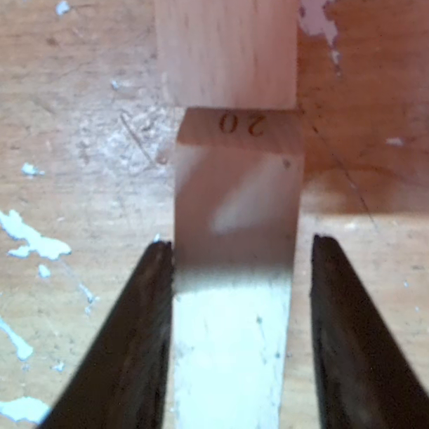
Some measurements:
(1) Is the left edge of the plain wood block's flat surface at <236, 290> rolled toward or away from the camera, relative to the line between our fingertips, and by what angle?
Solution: Away from the camera by 5 degrees
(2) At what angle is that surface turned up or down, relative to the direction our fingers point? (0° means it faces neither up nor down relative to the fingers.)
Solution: Up by 8 degrees
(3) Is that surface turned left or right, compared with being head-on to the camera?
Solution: Left
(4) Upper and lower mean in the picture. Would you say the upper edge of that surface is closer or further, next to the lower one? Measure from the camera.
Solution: Closer
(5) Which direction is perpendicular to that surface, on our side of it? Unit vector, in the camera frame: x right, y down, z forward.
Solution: (-0.14, 0.66, -0.74)
